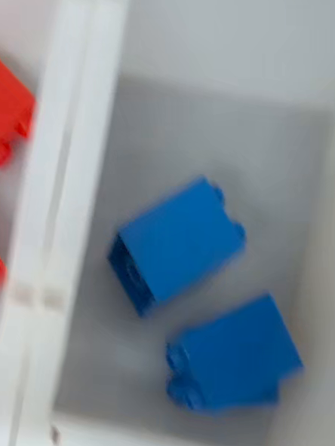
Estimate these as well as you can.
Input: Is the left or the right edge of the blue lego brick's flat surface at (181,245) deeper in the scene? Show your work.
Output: Normal (right, down, forward): [0.22, -0.34, -0.91]
Result: the right edge
